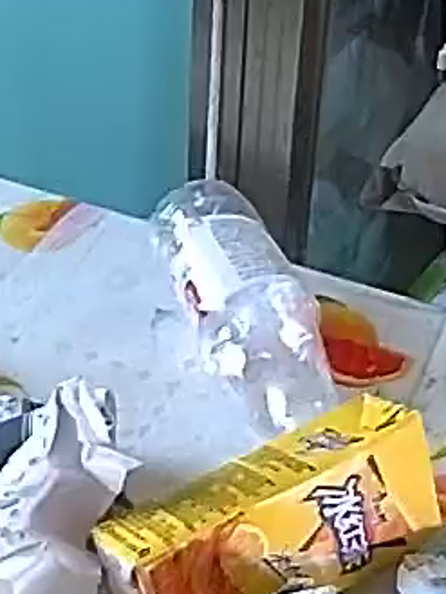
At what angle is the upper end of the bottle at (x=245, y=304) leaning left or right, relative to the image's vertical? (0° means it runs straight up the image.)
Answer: left by 27°
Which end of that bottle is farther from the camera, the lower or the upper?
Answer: upper
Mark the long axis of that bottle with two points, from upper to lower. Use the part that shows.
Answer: (x=185, y=184) and (x=305, y=424)
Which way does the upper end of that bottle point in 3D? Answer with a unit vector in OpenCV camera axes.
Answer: (-0.37, -0.76, 0.54)
